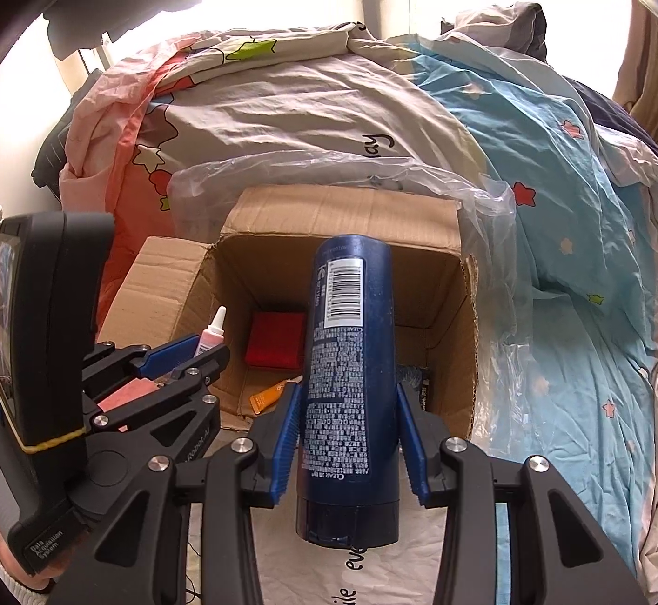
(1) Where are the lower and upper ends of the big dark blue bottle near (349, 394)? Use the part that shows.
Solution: (349, 550) and (349, 235)
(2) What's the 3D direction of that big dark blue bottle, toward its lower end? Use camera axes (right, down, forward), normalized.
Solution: x=-0.03, y=0.89, z=-0.45
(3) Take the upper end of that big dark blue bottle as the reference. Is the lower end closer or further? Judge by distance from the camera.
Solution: closer
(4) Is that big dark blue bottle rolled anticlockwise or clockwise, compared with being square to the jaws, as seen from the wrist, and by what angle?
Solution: 0 deg
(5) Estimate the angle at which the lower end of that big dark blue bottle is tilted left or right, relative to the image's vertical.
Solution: 0 deg
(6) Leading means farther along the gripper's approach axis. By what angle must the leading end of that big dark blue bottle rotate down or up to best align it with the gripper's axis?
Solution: turn it 52 deg down
